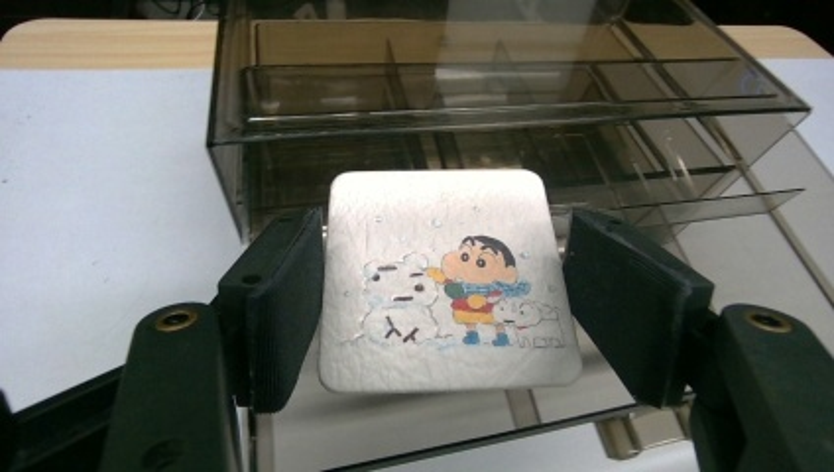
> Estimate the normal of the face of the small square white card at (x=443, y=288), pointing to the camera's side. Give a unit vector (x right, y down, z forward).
(0.02, -0.41, -0.91)
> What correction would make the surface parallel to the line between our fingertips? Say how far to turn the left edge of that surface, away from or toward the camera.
Turn it 1 degree away from the camera
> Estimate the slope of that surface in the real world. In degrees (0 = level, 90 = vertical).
12 degrees
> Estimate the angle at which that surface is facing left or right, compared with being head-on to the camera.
5 degrees right
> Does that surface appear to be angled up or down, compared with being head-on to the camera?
Up
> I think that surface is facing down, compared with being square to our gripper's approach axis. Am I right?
No
